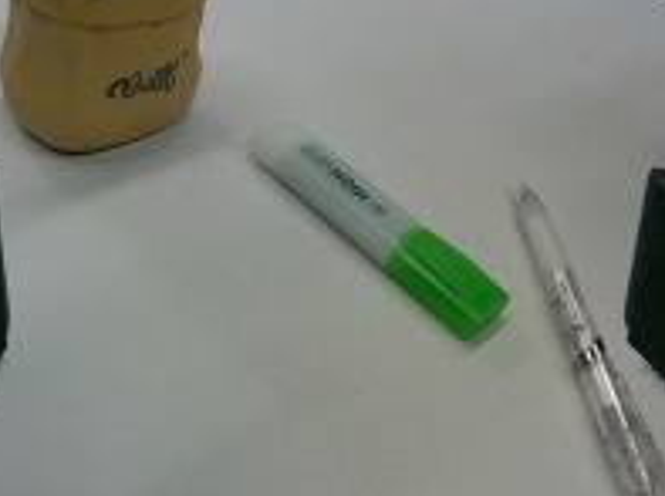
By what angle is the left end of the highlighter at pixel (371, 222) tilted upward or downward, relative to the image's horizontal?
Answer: upward by 40 deg
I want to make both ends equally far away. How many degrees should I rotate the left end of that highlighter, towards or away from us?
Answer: turn it towards us by 22 deg
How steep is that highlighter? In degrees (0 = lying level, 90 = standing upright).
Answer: 0 deg
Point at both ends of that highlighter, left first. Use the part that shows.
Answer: (258, 128) and (492, 322)
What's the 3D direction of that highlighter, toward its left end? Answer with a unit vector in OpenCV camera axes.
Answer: (-0.69, -0.61, 0.38)
